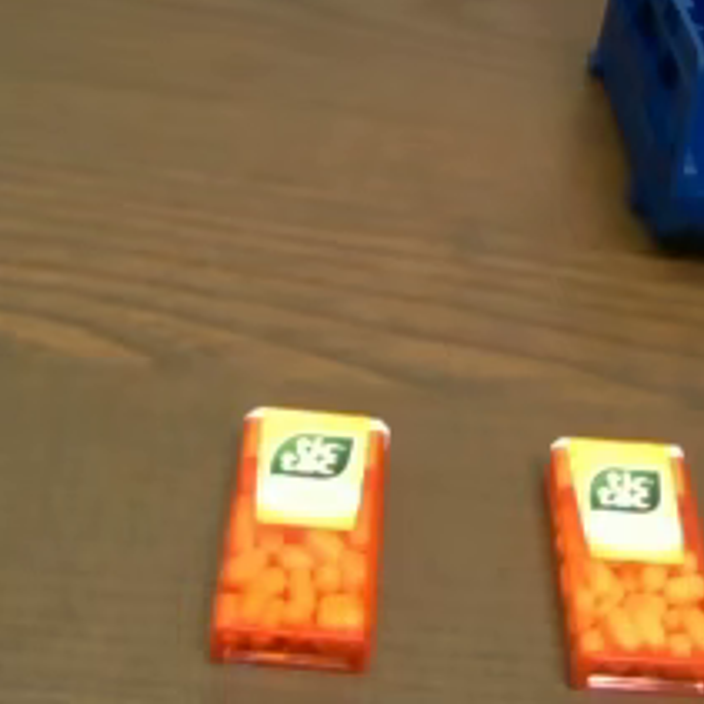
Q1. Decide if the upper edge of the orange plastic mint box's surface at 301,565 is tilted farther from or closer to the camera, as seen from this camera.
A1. farther from the camera

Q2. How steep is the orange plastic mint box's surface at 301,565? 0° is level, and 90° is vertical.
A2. 7°

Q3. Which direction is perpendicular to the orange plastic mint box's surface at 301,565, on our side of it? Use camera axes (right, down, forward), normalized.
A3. [0.01, -0.62, -0.78]

